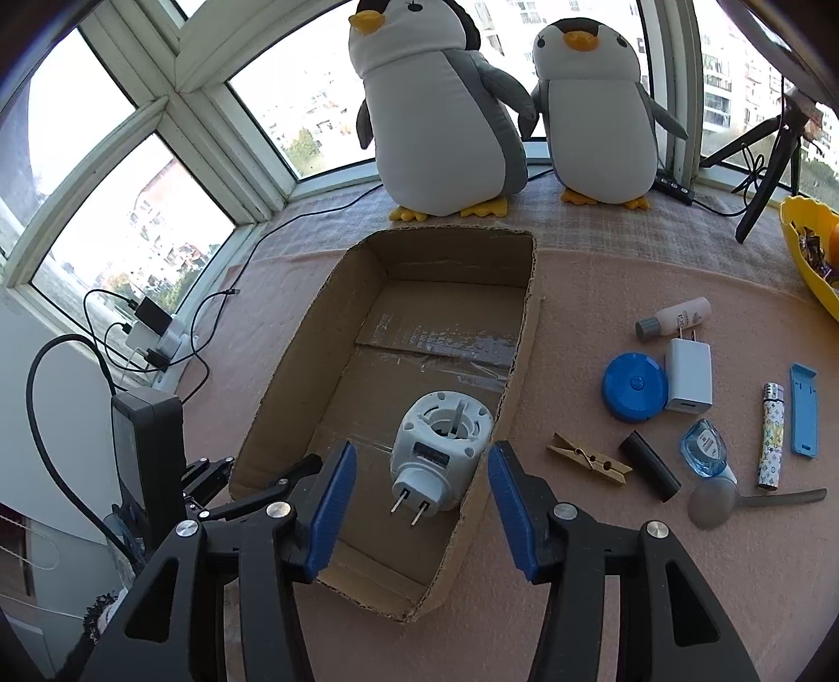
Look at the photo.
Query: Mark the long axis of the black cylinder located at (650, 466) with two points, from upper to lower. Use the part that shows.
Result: (626, 437) and (673, 495)
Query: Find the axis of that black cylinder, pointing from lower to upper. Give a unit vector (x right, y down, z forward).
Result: [-0.48, -0.61, 0.63]
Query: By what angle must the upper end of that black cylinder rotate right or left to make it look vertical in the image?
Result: Turn it 39 degrees right
